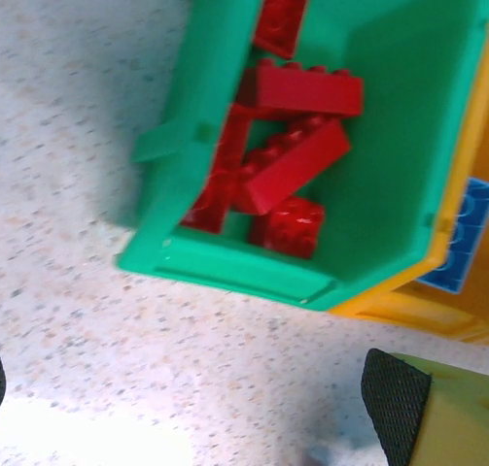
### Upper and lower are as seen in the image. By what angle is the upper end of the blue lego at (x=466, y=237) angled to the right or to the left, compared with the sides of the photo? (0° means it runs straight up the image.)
To the right by 18 degrees

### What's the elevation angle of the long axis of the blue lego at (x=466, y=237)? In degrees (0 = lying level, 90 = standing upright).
1 degree

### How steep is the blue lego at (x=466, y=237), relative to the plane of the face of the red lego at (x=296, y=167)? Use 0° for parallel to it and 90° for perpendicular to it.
0 degrees

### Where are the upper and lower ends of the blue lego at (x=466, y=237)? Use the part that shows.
(x=484, y=180) and (x=448, y=291)

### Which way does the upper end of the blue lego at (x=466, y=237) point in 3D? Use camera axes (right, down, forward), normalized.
[0.30, -0.95, 0.04]

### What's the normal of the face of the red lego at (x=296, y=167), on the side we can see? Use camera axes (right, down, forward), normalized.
[0.51, 0.13, -0.85]

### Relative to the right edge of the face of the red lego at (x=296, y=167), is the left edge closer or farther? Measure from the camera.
Closer

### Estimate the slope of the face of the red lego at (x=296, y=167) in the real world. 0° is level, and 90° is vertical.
2 degrees

